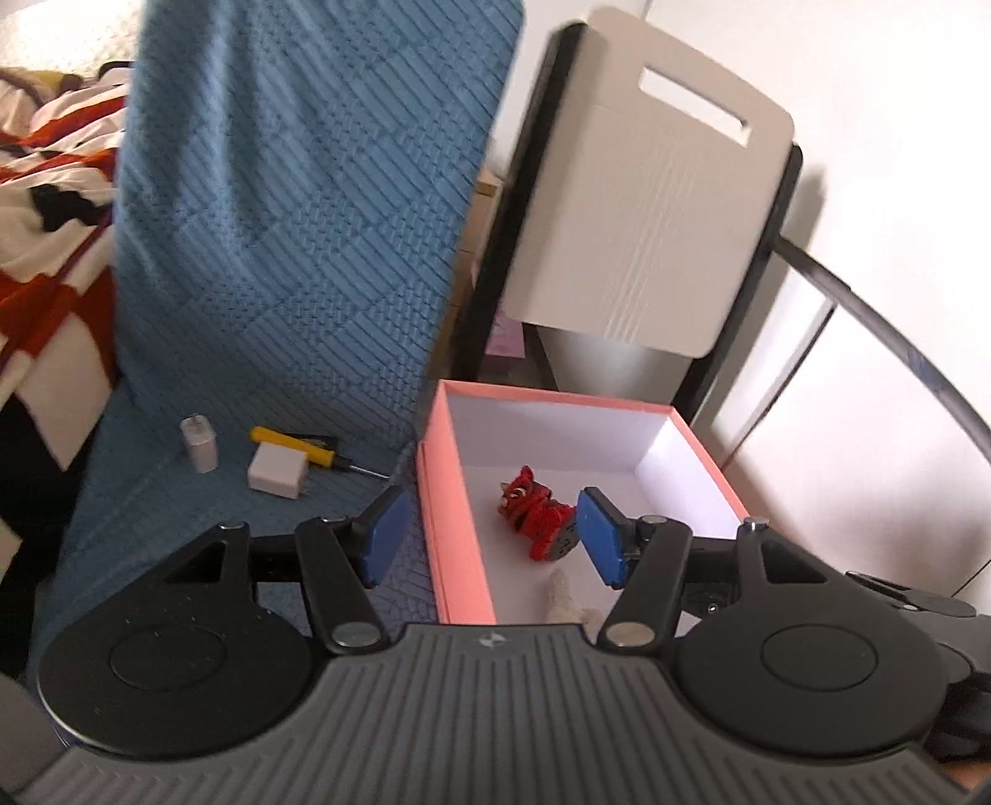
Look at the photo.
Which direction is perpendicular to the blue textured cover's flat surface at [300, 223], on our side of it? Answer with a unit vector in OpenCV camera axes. x=0.15, y=0.49, z=-0.86
